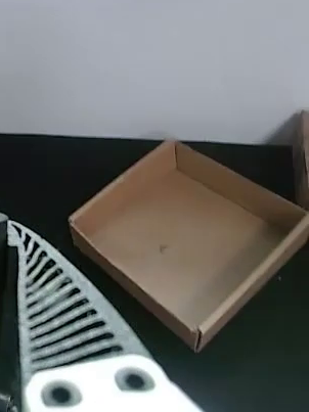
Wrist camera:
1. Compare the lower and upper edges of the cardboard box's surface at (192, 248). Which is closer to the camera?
the lower edge
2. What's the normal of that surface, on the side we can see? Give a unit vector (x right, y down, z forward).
[-0.01, -0.63, -0.77]
